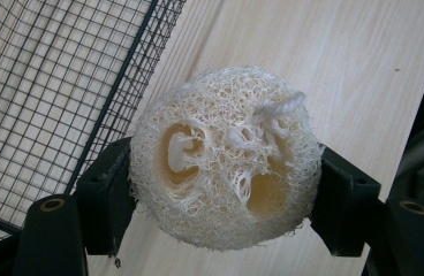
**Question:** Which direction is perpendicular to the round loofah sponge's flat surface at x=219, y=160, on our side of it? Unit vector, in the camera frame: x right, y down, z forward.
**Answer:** (0.00, 0.16, -0.99)

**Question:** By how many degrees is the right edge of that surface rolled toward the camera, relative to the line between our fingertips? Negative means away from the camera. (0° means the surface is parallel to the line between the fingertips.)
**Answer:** 4

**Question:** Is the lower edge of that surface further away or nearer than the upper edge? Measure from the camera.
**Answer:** Further away.

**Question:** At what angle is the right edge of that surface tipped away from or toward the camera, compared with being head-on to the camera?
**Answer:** Away by 2 deg.

